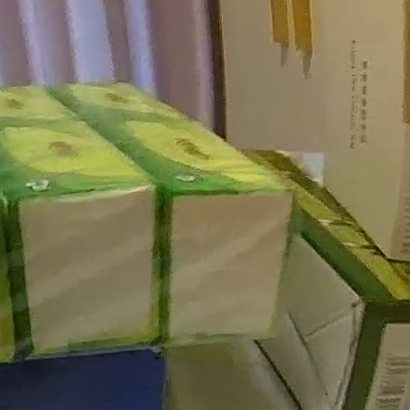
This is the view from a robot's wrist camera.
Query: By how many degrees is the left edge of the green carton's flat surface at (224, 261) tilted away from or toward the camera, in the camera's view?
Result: Toward the camera by 27°.
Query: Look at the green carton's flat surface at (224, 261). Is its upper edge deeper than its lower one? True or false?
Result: False.
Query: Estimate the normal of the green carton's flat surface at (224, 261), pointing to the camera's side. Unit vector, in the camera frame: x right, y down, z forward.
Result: [0.40, 0.36, -0.84]
